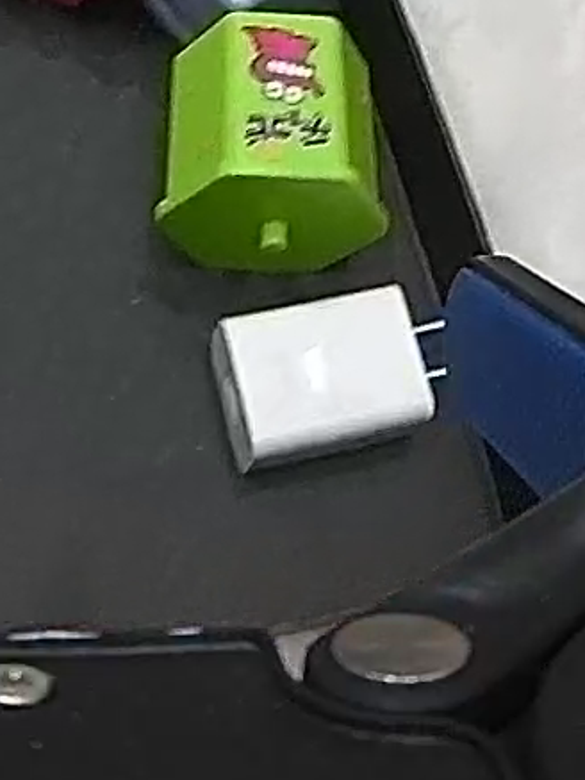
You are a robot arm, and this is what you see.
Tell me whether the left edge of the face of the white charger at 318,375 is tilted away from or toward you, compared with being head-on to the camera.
toward me
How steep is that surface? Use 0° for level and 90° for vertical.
5°
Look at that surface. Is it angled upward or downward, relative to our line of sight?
upward
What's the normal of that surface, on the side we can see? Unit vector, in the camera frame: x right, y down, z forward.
[0.20, -0.27, -0.94]
